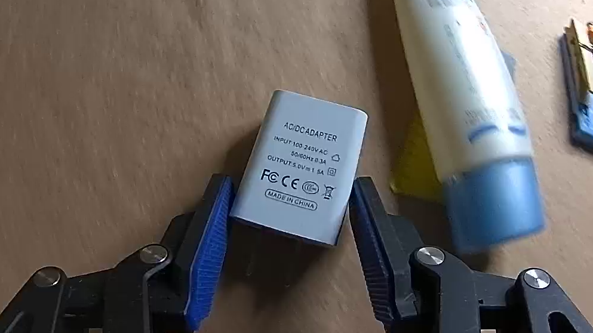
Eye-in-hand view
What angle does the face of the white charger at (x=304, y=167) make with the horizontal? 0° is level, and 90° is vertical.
8°
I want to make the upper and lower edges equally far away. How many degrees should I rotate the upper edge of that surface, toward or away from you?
Turn it toward me by 15°
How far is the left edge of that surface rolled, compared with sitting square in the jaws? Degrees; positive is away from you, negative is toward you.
2
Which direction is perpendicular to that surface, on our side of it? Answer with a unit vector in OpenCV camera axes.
[0.00, -0.26, -0.97]
